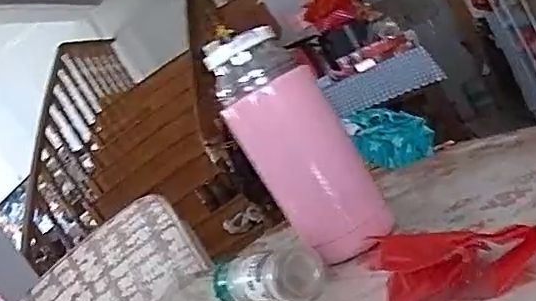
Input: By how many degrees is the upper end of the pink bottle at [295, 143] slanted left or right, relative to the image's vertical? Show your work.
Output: Ends: upper [230, 38]; lower [360, 252]
Result: left by 31 degrees
